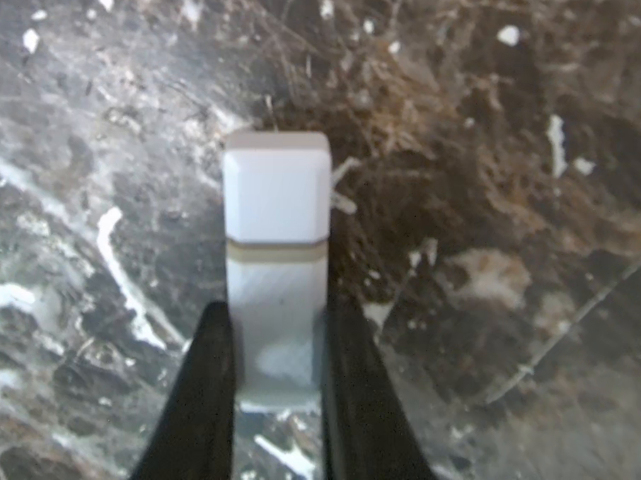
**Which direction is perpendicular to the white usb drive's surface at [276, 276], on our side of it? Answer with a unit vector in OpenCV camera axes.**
[0.06, 0.56, -0.83]

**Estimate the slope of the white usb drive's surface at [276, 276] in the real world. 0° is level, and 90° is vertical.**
7°

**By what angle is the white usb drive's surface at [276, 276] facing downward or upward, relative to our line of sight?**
38° downward

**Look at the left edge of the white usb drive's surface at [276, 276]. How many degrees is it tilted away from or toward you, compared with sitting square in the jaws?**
1° away from me

